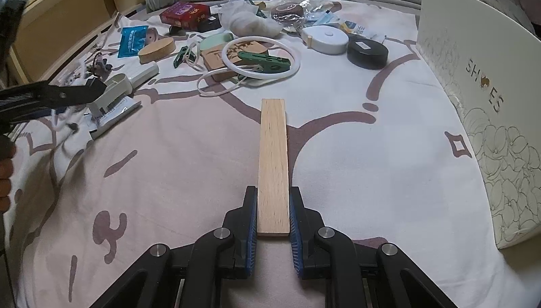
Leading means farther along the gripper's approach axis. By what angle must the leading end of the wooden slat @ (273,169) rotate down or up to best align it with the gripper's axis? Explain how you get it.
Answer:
Ends: upper (274,99); lower (272,239)
Axis, lower to upper (right, down, forward): (0.02, -0.82, 0.57)
Fingers: (0.01, -0.32, 0.95)
Result: Turn it down by 36°
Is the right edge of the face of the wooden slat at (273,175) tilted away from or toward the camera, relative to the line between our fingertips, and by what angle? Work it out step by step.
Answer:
Normal (right, down, forward): (-0.03, -0.57, -0.82)
Line between the fingertips: (1.00, 0.00, -0.01)
Result: Toward by 2°
